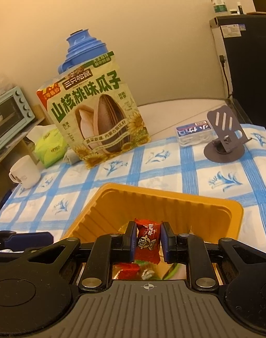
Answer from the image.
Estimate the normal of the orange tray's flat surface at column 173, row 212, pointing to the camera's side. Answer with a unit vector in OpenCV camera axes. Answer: (-0.56, 0.43, -0.71)
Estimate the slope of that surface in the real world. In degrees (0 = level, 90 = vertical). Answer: 75 degrees
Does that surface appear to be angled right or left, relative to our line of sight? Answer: left
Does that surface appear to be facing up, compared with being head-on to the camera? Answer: nope
